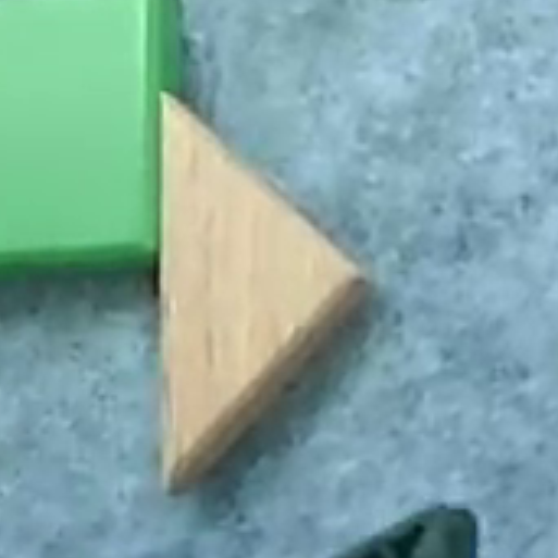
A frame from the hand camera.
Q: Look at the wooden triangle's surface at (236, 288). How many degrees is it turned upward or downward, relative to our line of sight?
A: up by 9 deg
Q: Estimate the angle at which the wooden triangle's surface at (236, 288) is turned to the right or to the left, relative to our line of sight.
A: left by 22 deg
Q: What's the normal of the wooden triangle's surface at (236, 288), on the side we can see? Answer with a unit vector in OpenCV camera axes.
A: x=-0.35, y=-0.15, z=-0.92
